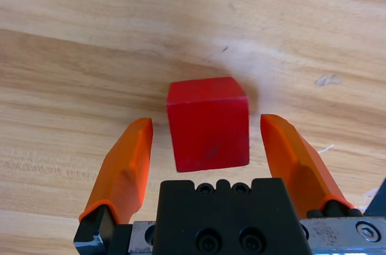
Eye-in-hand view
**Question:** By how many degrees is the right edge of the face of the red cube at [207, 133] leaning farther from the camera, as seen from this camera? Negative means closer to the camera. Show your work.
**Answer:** Normal (right, down, forward): [0.04, 0.41, -0.91]
Result: 6

